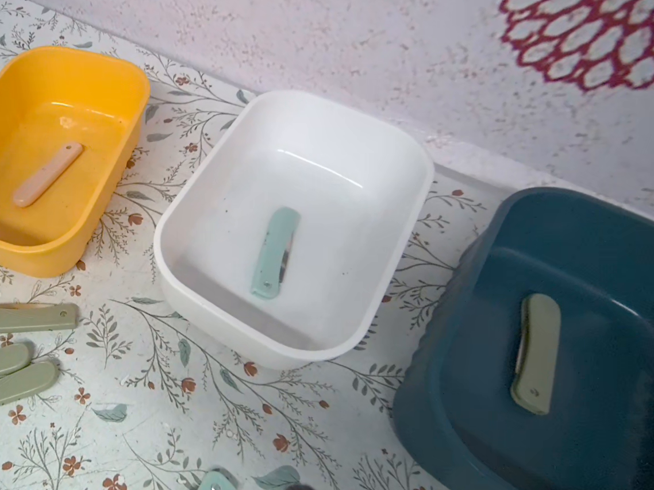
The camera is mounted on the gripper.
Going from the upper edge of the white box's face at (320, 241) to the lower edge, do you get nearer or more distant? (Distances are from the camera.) Nearer.
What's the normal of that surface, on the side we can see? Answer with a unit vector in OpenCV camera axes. [0.38, -0.54, -0.75]
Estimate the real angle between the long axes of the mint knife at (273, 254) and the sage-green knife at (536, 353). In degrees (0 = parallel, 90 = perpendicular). 6 degrees.
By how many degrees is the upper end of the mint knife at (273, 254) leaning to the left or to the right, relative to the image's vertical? 16 degrees to the right.
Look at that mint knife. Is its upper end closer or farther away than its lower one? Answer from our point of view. Farther away.
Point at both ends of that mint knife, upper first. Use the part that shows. (287, 207) and (260, 299)
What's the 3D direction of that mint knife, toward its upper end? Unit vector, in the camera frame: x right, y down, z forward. [0.13, -0.74, 0.67]
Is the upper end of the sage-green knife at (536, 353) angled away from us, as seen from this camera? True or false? True.
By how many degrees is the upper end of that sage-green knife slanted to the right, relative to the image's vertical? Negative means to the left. 6
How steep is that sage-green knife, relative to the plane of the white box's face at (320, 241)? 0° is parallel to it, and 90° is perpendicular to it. 1 degree.
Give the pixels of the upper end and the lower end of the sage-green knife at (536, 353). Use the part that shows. (542, 293) and (530, 413)
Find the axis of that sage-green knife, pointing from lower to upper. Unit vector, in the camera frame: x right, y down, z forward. [0.24, -0.72, 0.66]
